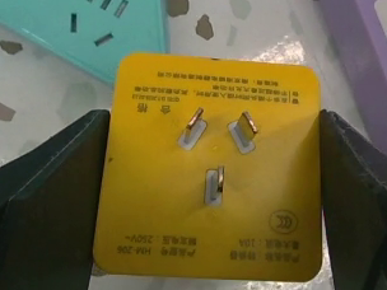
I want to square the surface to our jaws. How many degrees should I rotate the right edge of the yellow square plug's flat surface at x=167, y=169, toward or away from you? Turn it 5° toward me
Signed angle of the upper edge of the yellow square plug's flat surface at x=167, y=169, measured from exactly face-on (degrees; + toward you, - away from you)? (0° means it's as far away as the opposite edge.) -5
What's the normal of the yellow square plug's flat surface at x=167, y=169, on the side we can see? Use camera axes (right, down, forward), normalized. (0.01, -0.14, -0.99)
